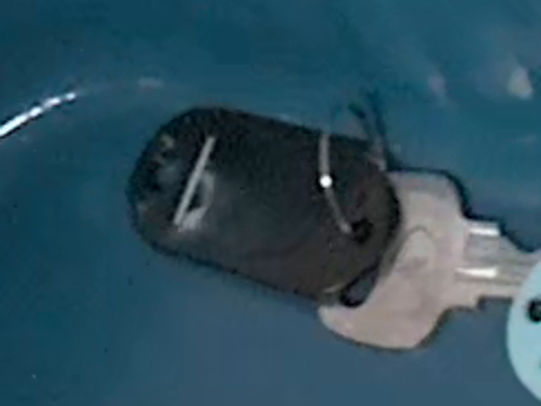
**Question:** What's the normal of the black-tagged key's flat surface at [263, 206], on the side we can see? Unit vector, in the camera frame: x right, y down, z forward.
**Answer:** (-0.45, -0.40, -0.80)

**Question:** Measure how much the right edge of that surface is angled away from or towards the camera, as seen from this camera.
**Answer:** 29 degrees towards the camera

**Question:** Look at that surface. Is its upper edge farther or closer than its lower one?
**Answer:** farther

